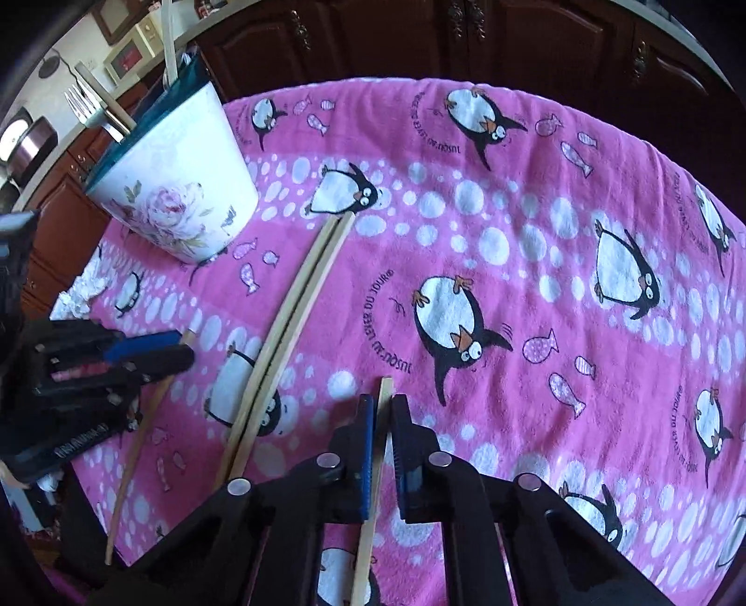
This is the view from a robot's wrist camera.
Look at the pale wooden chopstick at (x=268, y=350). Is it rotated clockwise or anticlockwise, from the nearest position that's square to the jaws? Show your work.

Ends: upper (x=335, y=215); lower (x=218, y=491)
Axis, lower to upper (right, down, forward): [0.34, -0.87, 0.37]
Fingers: [0.01, -0.16, 0.99]
Result: Clockwise

